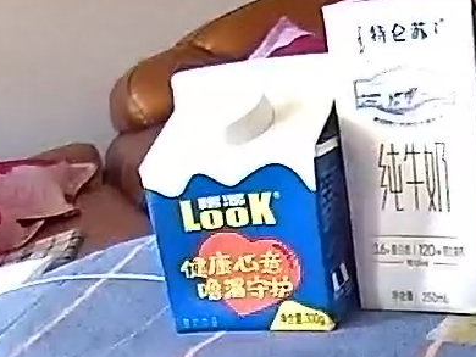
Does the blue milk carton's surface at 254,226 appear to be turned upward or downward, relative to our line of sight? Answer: Downward.
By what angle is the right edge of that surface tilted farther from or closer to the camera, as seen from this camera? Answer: 24° closer to the camera.
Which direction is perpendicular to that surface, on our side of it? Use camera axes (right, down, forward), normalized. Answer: x=-0.41, y=0.20, z=-0.89
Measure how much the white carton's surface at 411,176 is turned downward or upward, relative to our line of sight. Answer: 12° downward.
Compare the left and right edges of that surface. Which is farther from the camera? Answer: The left edge.
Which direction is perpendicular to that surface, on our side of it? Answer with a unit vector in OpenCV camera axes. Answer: x=-0.46, y=0.22, z=-0.86
